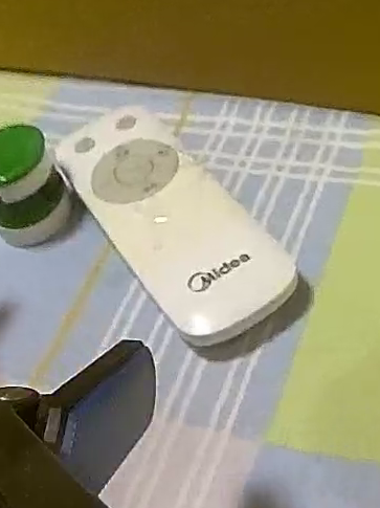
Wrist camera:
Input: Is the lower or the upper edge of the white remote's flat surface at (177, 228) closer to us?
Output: lower
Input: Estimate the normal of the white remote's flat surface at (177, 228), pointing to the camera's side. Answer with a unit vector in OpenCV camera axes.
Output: [-0.30, -0.61, -0.74]
